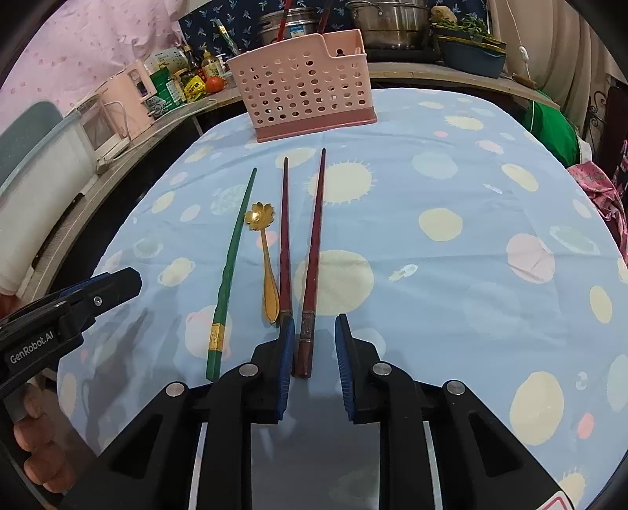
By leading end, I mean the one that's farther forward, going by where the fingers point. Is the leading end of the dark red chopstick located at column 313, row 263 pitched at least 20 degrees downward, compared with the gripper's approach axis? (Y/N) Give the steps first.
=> Ends: upper column 324, row 148; lower column 302, row 377
Axis, lower to upper (right, down, forward): [0.07, -0.78, 0.62]
Fingers: [0.01, -0.22, 0.98]
Result: N
